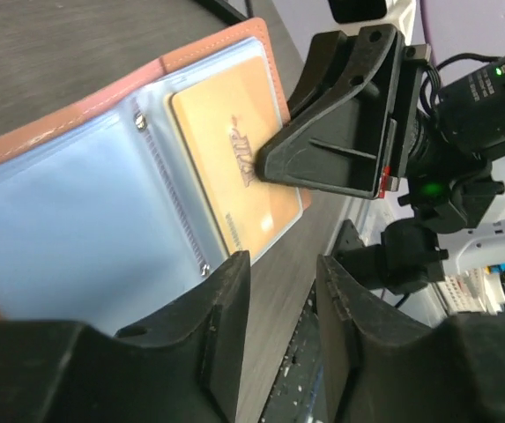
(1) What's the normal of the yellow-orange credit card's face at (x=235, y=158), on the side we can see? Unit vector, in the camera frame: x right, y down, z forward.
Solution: x=0.74, y=0.16, z=-0.65
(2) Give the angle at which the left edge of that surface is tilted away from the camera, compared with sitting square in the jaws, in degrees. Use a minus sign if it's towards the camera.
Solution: -53
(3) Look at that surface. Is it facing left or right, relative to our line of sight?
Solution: right
